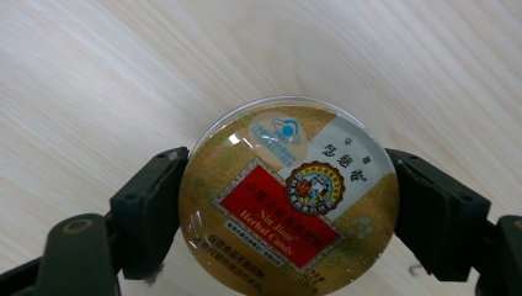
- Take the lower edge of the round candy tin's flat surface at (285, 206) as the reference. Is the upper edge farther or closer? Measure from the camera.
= Closer
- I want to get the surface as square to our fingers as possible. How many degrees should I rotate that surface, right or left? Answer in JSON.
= {"turn": "none", "degrees": 0}
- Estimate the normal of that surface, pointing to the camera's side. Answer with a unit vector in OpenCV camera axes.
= (0.01, 0.27, -0.96)
